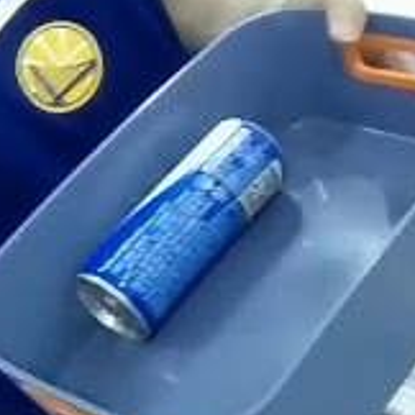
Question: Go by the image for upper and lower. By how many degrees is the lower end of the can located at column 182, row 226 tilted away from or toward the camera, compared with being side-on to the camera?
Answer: 25° toward.

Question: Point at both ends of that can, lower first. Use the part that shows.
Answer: column 98, row 321 and column 269, row 134

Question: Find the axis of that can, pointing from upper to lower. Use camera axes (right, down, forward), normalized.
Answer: x=-0.60, y=0.66, z=-0.45

